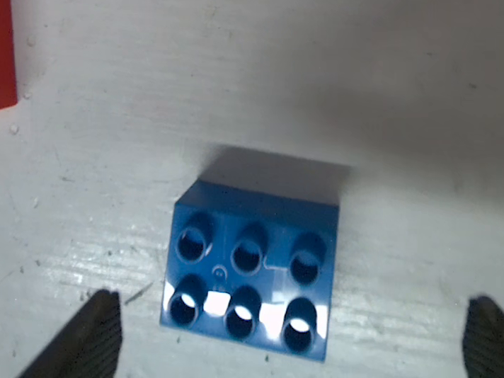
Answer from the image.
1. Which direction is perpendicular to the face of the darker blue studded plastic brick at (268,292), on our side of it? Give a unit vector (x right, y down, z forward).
x=-0.21, y=0.32, z=-0.92
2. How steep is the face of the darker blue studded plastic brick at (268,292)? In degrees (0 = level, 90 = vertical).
8°
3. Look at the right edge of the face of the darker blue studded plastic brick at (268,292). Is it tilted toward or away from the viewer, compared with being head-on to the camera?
Toward
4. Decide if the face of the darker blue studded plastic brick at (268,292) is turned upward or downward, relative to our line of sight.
Down
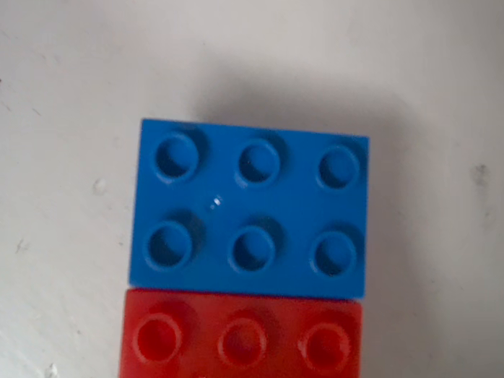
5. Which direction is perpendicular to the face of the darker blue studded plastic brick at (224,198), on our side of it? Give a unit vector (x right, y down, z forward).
x=0.03, y=-0.13, z=-0.99
